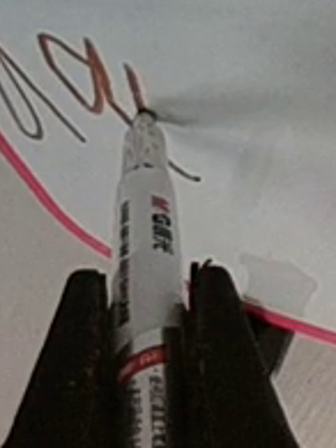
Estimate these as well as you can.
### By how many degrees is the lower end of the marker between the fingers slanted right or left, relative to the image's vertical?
0 degrees

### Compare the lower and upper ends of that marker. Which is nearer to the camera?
Lower

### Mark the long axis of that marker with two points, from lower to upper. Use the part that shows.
column 146, row 447 and column 148, row 111

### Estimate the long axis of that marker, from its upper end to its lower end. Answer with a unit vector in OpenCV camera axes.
[0.02, 0.54, -0.84]

